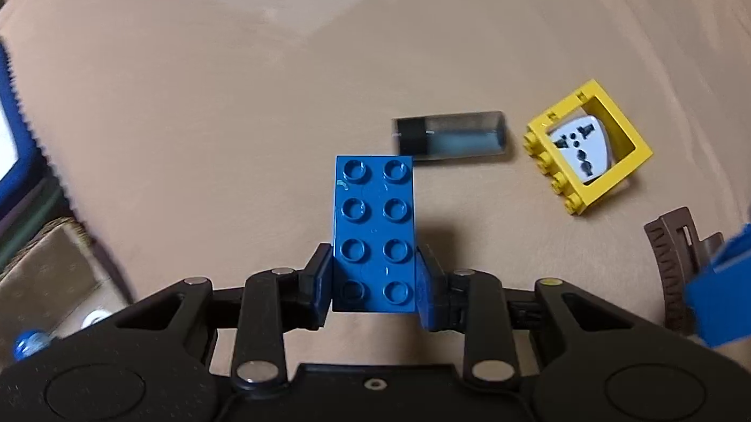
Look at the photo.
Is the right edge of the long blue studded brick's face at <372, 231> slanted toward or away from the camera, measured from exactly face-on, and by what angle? 0 deg
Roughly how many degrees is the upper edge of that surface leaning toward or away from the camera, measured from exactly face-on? away by 14 deg
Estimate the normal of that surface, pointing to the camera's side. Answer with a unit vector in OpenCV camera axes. (0.01, -0.29, -0.96)
